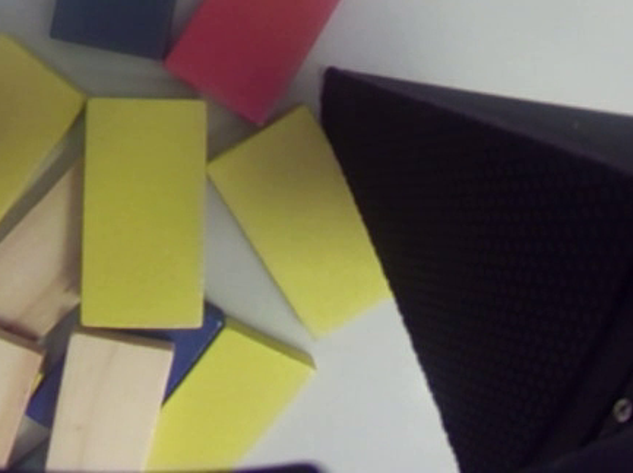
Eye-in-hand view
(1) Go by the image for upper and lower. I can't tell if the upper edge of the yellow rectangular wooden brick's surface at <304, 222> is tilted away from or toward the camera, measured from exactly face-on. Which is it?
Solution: Toward.
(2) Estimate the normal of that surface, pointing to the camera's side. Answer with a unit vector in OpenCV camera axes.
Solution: [0.13, 0.30, -0.94]
